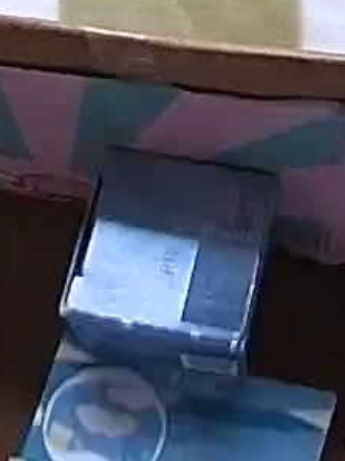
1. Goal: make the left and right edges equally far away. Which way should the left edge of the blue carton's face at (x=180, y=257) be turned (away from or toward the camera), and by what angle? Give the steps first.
Normal (right, down, forward): (-0.10, -0.18, -0.98)
Result: Turn it 5 degrees toward the camera.
